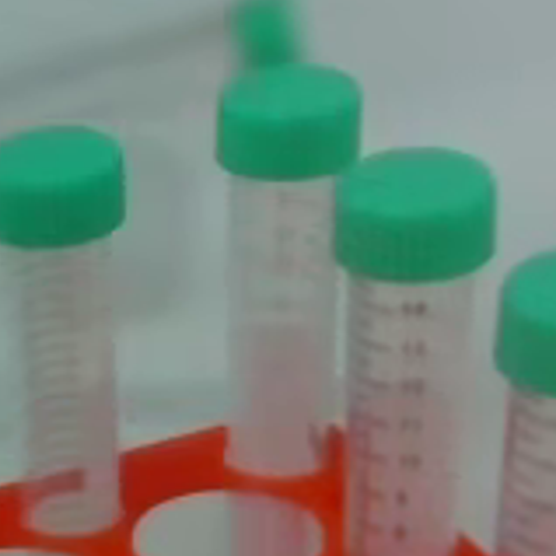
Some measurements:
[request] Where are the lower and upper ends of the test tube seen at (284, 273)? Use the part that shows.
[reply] (284, 477) and (283, 65)
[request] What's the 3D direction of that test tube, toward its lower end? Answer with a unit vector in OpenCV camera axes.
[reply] [0.02, 0.85, 0.52]
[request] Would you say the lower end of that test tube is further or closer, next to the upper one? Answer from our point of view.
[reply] Further.
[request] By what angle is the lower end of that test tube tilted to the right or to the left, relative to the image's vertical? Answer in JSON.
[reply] {"direction": "none", "degrees": 0}
